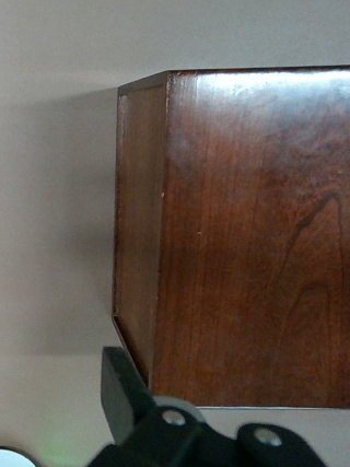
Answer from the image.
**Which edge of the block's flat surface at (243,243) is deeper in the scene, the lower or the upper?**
Lower.

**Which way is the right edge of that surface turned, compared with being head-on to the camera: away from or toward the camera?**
Away.

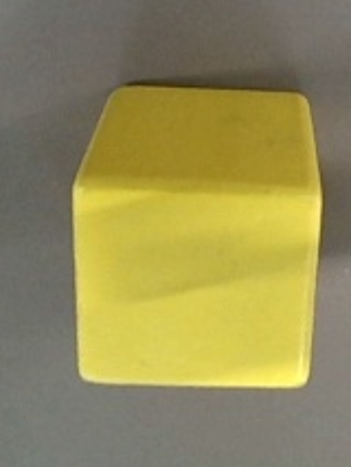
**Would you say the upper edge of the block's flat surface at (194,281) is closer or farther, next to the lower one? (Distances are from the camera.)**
Closer.

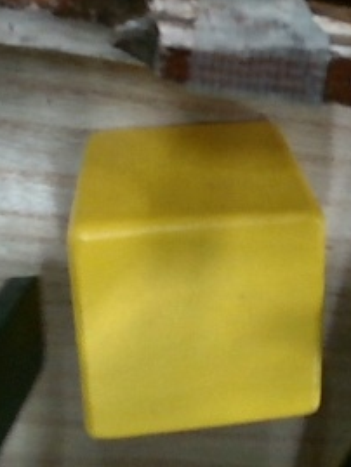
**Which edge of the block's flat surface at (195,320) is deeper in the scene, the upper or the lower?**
Lower.

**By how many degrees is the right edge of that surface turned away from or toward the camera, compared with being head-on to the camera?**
5° away.

